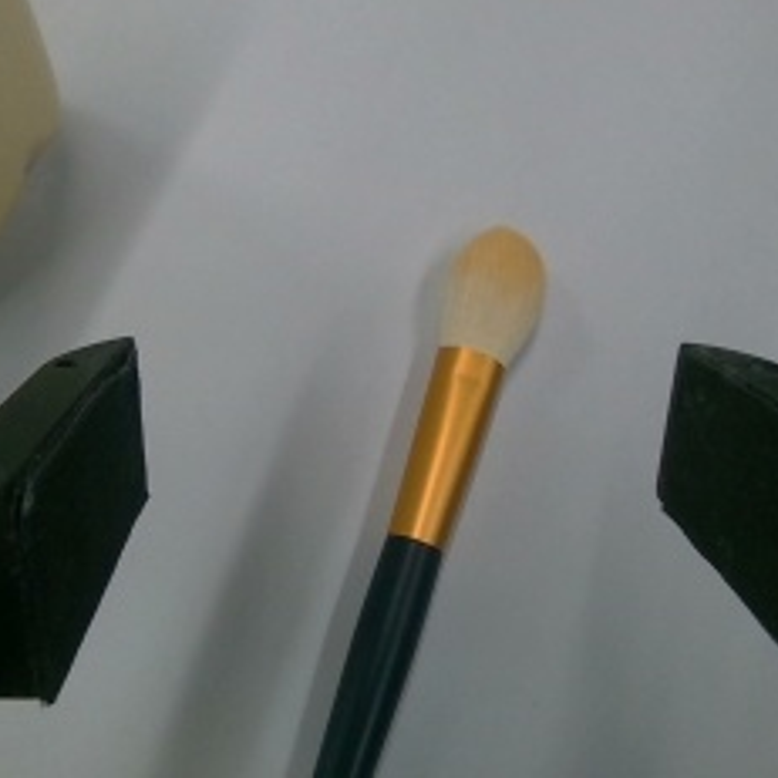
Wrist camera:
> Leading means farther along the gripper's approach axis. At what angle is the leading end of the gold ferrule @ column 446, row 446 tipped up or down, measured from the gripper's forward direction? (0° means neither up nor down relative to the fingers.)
49° up
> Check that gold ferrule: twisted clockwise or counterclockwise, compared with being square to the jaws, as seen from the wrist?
Clockwise
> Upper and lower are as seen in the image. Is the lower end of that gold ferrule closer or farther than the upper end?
Closer
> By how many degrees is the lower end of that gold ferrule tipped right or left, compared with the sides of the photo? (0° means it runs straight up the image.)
17° left
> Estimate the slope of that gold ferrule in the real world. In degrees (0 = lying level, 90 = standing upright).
1°
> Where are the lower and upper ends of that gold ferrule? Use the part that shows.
column 416, row 541 and column 475, row 351
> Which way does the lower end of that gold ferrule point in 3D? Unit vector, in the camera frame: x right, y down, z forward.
[-0.31, 0.87, -0.38]
